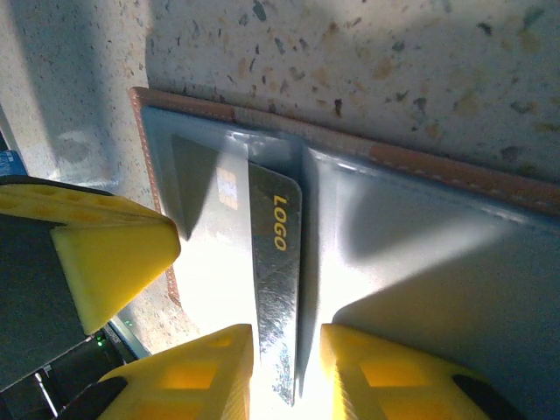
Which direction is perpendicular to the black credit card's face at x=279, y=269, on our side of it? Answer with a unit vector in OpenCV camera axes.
(-0.70, 0.35, -0.62)
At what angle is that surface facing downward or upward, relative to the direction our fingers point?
3° down
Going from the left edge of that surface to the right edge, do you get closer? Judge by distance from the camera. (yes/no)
yes
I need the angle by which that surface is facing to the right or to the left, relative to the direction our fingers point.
44° left
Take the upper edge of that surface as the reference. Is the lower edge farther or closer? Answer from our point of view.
farther
